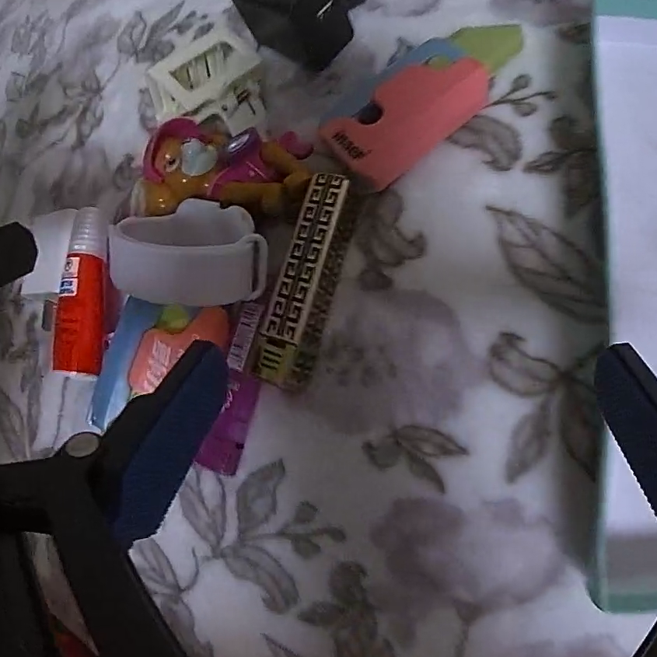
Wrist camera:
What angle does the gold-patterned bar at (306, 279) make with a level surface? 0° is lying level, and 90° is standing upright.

1°.

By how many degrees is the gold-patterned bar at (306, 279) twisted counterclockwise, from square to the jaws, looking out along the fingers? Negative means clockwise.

-18

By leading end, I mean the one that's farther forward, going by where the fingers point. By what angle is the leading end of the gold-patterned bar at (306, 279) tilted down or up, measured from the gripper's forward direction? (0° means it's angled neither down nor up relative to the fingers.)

Up by 55°.

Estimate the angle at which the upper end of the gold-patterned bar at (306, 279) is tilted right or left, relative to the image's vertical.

Right by 17°.

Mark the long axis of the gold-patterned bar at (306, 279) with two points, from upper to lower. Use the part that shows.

(341, 172) and (274, 386)

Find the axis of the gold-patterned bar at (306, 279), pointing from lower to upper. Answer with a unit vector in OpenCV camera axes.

x=0.28, y=-0.96, z=0.05

